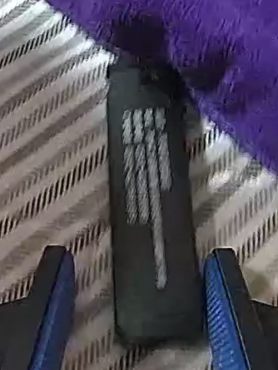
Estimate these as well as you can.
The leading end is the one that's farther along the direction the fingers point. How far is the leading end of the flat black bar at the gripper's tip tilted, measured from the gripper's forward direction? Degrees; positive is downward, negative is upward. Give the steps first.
Ends: upper [140, 52]; lower [162, 346]
Axis, lower to upper (right, down, forward): (-0.06, -0.92, 0.39)
Fingers: (0.00, -0.35, 0.94)
Result: -47

